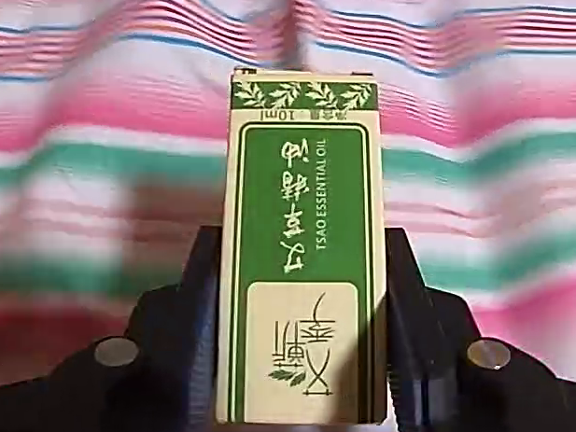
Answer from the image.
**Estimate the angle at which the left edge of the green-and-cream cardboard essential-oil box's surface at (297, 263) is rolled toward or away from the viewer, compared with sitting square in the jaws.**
2 deg toward

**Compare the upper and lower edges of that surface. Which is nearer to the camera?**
Lower

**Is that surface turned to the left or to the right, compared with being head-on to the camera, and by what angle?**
3 deg right

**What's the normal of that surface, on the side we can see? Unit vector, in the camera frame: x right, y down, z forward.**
(0.04, -0.31, -0.95)

